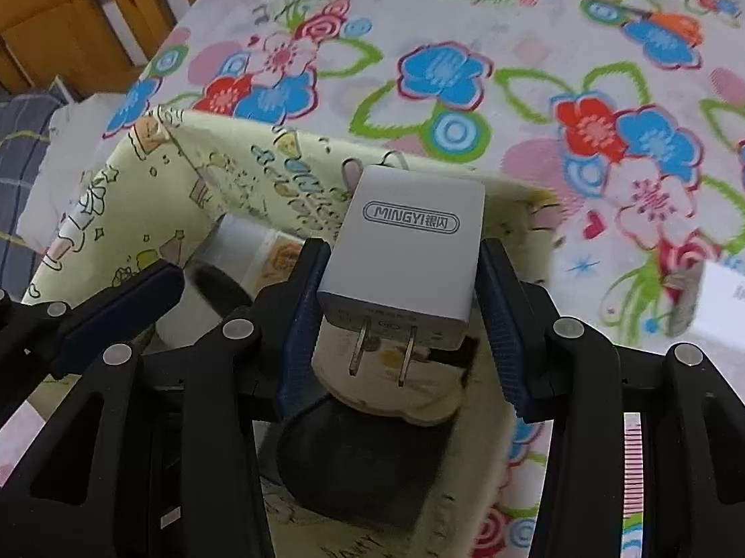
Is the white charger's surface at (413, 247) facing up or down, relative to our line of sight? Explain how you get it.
Normal (right, down, forward): [-0.05, -0.42, -0.90]
Result: Up.

